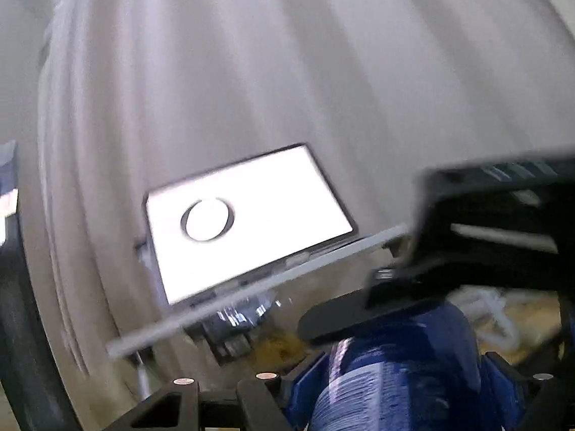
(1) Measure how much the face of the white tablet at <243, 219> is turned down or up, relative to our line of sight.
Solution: 37 degrees up
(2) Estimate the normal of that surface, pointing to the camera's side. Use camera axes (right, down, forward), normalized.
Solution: (-0.03, -0.61, -0.79)
